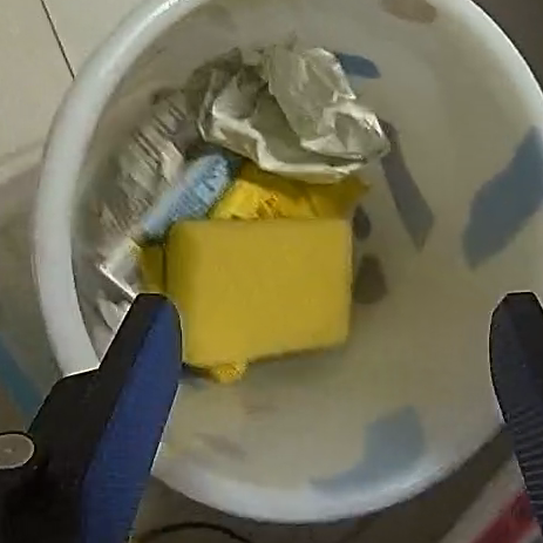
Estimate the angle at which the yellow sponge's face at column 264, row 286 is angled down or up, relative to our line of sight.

3° down.

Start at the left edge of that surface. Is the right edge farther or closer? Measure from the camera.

Farther.

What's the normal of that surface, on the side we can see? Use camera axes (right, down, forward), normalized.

[0.53, 0.02, -0.85]

